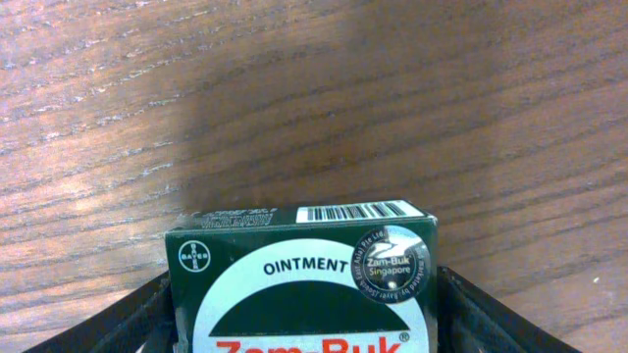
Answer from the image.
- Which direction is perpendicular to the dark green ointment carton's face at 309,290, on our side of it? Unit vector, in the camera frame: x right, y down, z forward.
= (-0.02, 0.08, -1.00)
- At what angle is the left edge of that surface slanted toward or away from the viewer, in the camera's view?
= 2 deg away
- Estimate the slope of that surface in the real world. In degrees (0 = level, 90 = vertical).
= 2 deg
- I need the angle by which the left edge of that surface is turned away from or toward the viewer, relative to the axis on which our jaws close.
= 1 deg away
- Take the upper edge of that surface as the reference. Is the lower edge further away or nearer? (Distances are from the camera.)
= Further away
